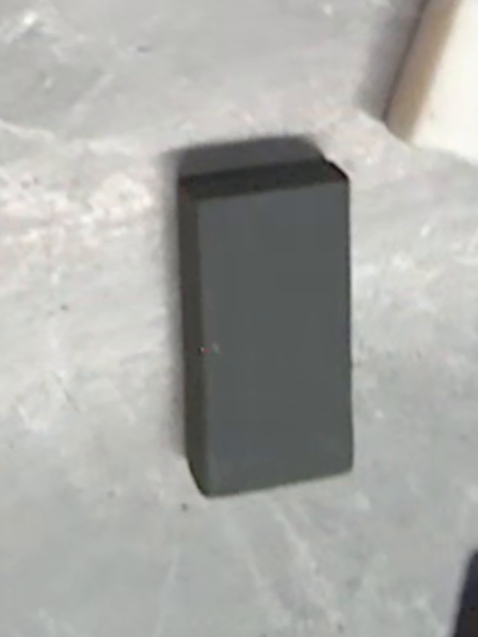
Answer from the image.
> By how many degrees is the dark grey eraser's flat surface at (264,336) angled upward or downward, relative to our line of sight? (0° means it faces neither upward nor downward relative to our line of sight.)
27 degrees downward
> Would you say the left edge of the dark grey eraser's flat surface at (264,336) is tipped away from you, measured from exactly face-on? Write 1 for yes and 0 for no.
0
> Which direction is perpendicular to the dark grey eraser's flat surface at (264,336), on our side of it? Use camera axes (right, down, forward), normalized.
[0.30, 0.42, -0.85]
